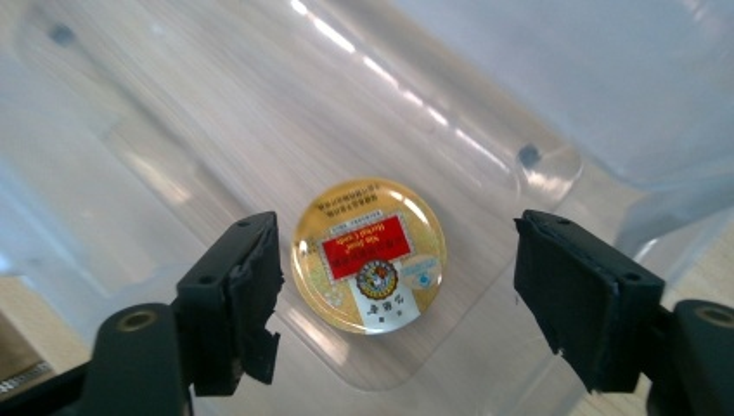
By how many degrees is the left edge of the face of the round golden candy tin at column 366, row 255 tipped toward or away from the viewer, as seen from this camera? Away by 5°
